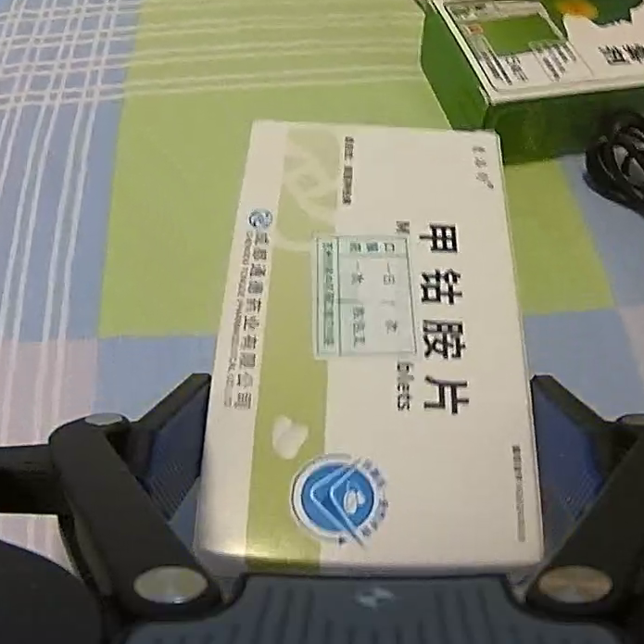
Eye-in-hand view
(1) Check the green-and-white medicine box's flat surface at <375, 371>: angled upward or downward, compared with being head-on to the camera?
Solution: upward
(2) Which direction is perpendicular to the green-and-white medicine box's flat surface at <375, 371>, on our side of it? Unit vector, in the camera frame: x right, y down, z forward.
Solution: [-0.03, -0.49, -0.87]
